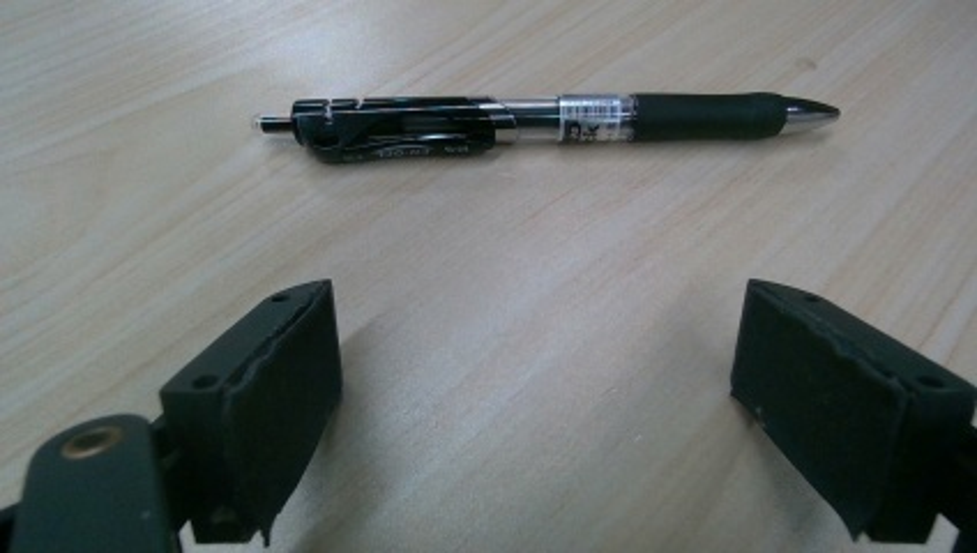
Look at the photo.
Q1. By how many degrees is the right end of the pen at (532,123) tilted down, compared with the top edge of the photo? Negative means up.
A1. -2

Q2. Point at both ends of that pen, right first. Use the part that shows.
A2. (838,113) and (256,134)

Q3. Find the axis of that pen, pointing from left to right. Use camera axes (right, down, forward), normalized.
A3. [1.00, -0.04, 0.01]

